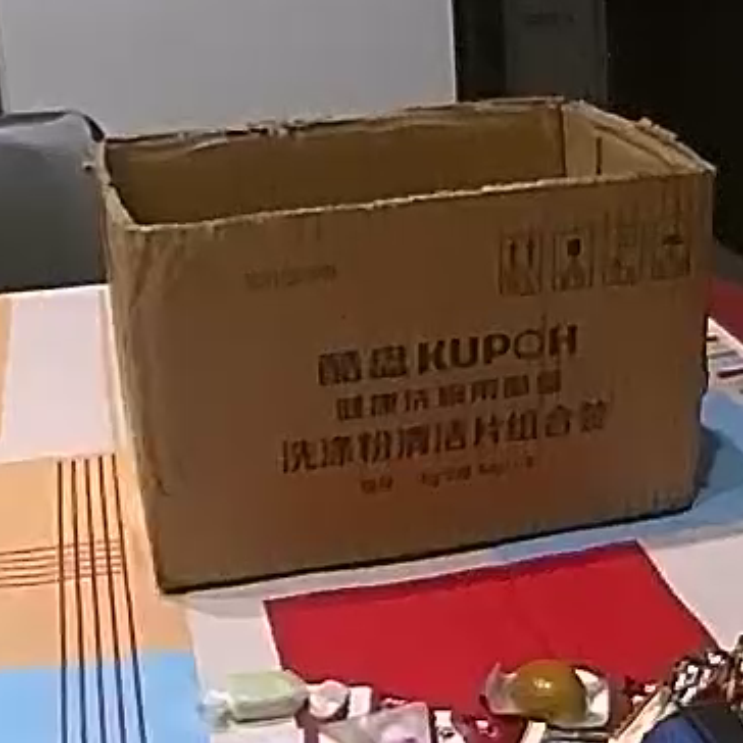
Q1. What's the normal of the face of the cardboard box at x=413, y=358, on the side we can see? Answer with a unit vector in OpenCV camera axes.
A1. [0.24, 0.40, -0.88]

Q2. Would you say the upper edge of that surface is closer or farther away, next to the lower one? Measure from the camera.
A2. Closer

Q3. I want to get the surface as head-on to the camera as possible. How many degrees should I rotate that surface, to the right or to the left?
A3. Turn it 17° left

